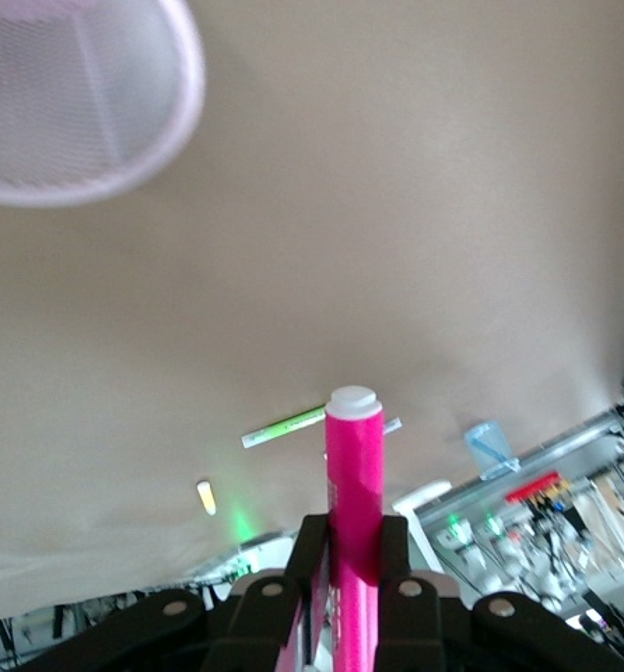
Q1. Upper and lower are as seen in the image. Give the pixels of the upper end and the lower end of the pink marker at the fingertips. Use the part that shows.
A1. column 355, row 387 and column 355, row 671

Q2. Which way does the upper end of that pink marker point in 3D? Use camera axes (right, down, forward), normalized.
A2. x=-0.02, y=-0.96, z=-0.27

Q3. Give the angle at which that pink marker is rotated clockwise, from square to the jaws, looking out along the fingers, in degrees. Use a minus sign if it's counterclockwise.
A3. 2

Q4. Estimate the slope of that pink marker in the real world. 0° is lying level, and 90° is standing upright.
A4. 42°.

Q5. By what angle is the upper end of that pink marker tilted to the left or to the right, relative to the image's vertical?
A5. 0°.

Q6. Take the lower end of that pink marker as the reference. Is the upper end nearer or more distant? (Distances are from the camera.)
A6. Nearer.

